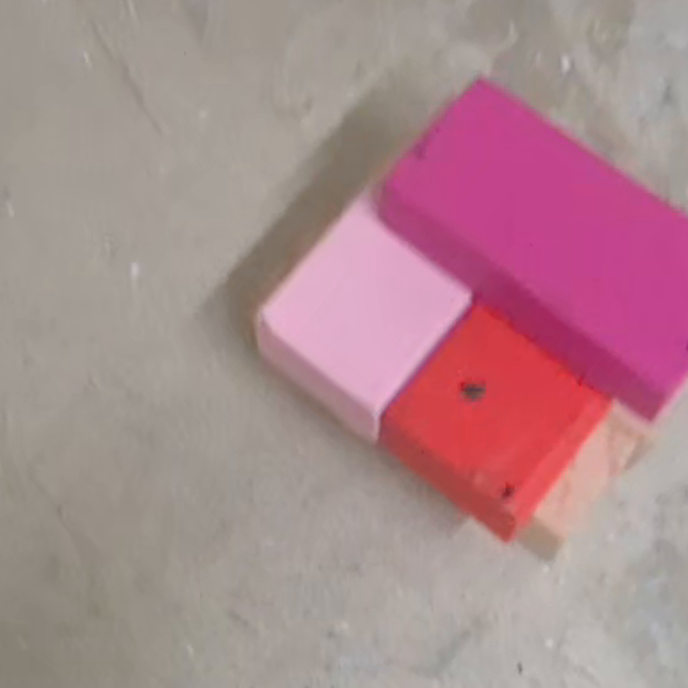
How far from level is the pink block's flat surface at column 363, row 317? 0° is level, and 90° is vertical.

1°

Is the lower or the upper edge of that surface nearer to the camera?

the lower edge

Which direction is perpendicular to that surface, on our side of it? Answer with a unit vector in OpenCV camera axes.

(-0.01, -0.41, -0.91)

